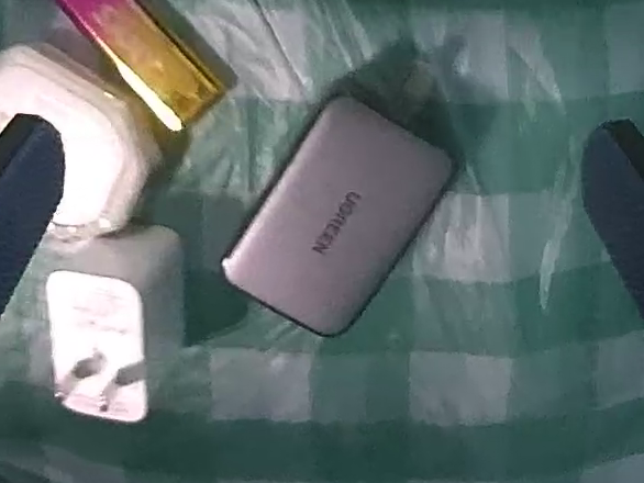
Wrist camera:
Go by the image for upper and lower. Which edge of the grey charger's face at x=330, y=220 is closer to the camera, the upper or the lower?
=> upper
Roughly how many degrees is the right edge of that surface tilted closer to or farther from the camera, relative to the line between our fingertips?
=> closer by 1 degree
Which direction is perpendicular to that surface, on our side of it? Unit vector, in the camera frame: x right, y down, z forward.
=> x=-0.01, y=0.33, z=-0.94
